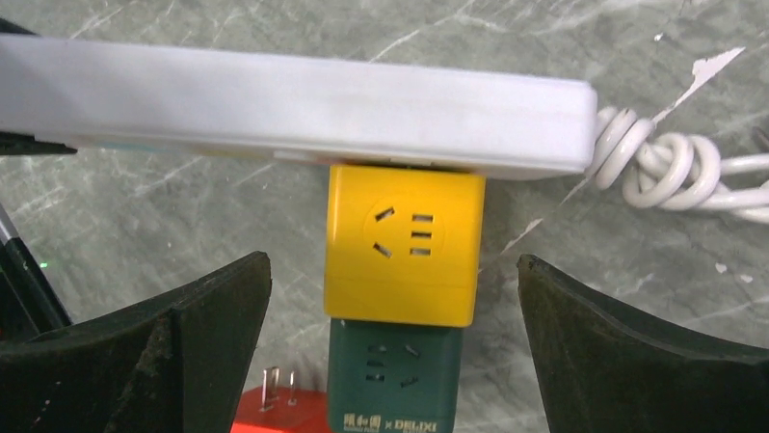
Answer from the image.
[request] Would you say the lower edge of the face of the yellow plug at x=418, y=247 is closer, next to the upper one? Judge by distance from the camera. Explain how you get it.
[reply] Normal (right, down, forward): [-0.08, 0.10, -0.99]
Result: No
